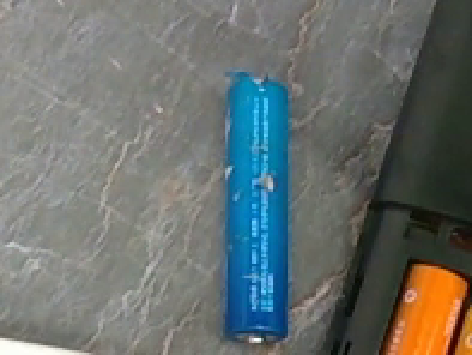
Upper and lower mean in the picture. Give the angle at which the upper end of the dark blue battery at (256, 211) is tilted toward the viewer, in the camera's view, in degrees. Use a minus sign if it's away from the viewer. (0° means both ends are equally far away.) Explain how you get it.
Ends: upper (255, 74); lower (256, 341)
Axis, lower to upper (right, down, forward): (0.02, -0.93, 0.37)
Result: -20
